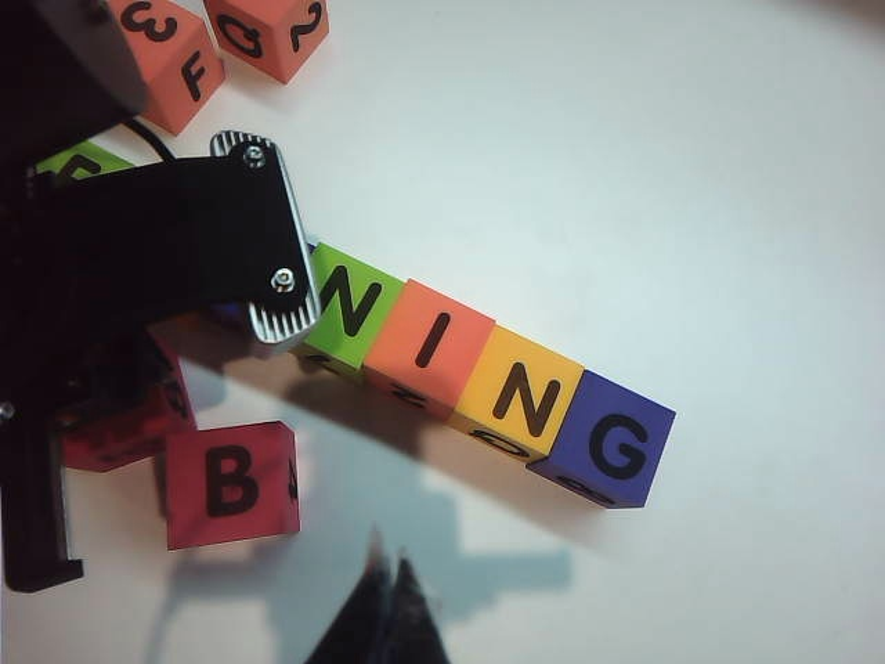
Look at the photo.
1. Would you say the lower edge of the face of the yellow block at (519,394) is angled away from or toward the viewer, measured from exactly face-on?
toward
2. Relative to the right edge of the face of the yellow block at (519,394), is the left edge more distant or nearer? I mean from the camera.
nearer
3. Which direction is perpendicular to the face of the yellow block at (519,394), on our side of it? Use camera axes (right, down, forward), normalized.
(0.10, -0.26, -0.96)
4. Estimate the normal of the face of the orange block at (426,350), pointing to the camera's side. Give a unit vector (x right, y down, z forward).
(0.10, -0.26, -0.96)
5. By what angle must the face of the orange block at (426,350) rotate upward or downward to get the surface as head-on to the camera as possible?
turn it down by 13 degrees
